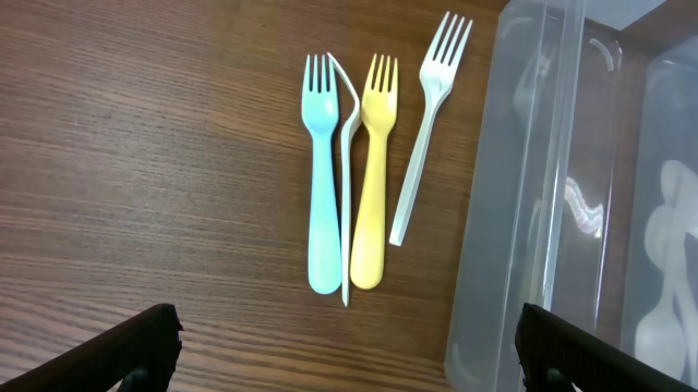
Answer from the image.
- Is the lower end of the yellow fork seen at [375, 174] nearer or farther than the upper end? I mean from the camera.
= nearer
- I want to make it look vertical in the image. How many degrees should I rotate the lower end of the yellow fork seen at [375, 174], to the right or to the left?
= turn it 4° right
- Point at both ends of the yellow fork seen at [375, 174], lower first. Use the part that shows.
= [366, 289] and [384, 55]
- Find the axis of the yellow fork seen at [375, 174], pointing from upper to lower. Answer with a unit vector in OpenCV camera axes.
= (-0.09, 0.99, -0.14)
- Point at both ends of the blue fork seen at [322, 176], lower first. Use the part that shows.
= [327, 293] and [318, 54]
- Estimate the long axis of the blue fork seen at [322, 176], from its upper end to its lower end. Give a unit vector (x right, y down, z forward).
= (0.04, 0.99, -0.11)
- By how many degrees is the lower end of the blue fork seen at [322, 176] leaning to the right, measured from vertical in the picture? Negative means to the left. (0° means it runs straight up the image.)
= 2
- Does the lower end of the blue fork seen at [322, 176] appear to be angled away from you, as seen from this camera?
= no
